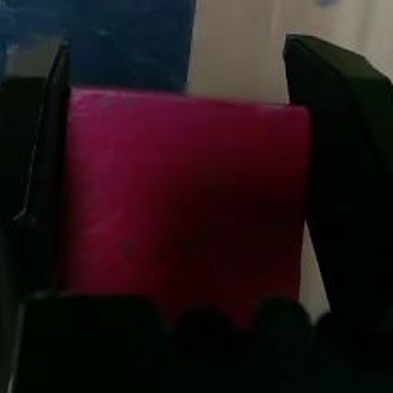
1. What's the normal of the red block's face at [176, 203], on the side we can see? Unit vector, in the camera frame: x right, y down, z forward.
x=0.21, y=0.13, z=-0.97
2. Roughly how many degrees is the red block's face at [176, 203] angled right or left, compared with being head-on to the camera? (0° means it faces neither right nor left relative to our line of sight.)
11 deg right.
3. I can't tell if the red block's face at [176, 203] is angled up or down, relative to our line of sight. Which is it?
Down.
